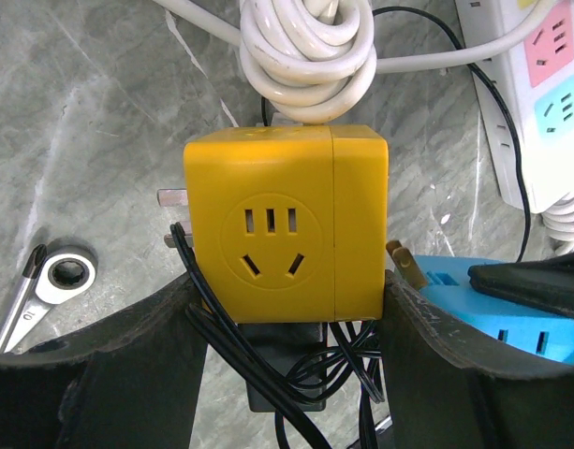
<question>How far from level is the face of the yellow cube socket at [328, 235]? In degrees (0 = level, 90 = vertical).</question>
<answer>24 deg</answer>
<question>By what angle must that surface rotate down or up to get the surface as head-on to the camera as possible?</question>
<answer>Turn it 17 deg up</answer>
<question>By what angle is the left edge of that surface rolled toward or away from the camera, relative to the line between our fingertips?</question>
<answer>1 deg toward the camera</answer>
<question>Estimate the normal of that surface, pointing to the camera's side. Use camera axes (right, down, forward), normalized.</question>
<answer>x=-0.06, y=0.26, z=-0.96</answer>
